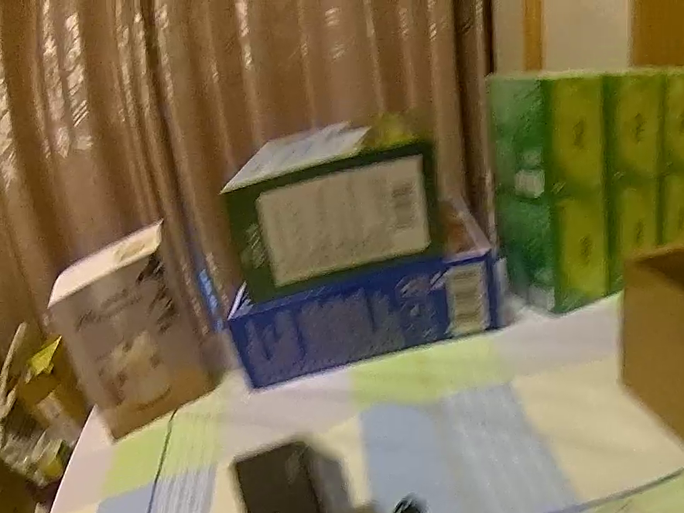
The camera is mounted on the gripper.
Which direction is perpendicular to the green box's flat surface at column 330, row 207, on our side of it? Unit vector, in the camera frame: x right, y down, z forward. (-0.01, 0.34, -0.94)
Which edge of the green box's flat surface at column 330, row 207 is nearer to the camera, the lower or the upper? upper
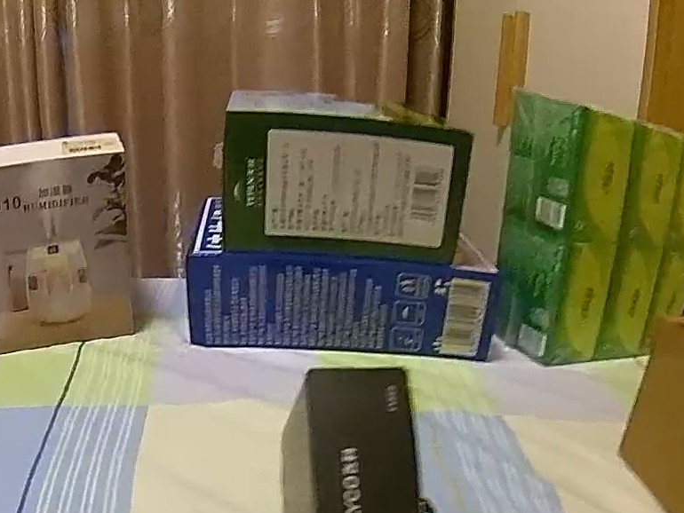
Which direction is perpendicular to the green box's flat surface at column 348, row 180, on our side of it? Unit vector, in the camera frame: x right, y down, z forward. (0.12, 0.32, -0.94)
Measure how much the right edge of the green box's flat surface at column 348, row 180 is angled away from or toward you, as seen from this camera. 8° away
